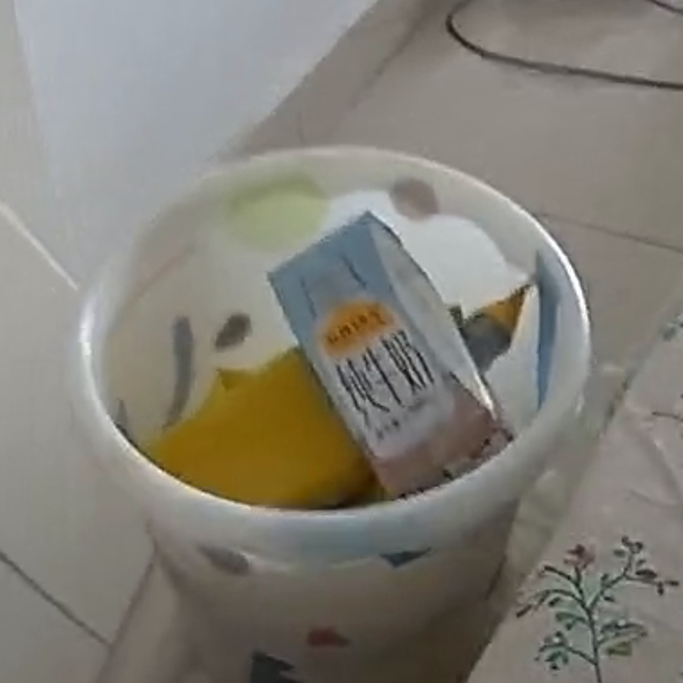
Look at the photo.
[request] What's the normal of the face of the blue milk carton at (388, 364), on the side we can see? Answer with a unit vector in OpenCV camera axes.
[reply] [-0.40, -0.48, -0.78]
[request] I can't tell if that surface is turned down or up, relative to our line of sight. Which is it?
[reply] Up
